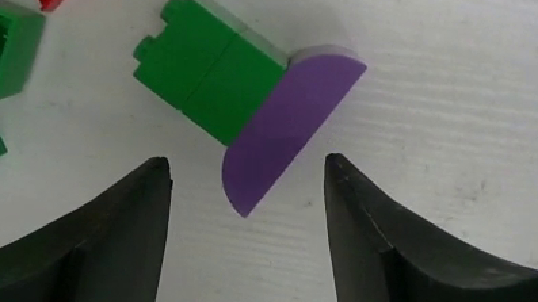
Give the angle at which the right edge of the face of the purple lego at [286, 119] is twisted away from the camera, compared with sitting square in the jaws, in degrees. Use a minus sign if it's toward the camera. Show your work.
Normal (right, down, forward): [-0.05, 0.31, -0.95]
Line between the fingertips: [1.00, -0.01, 0.00]
Result: -3

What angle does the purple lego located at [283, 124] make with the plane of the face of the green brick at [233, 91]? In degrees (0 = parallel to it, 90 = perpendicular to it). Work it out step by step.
Ends: upper [343, 47]; lower [223, 201]
Axis, lower to upper (right, down, forward): [0.59, -0.76, -0.28]
Other normal: [-0.09, 0.27, -0.96]
Result: 0°.

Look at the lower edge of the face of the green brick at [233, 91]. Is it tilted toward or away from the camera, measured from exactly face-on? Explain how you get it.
Normal (right, down, forward): [-0.09, 0.27, -0.96]
Result: Away.

